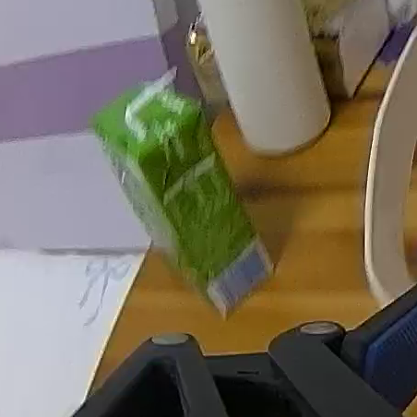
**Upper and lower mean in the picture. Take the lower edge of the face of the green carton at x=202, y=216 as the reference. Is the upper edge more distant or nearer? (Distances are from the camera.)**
nearer

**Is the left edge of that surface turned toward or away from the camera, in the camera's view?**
toward the camera

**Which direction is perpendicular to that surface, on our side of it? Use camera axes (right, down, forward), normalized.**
x=0.52, y=0.33, z=-0.79

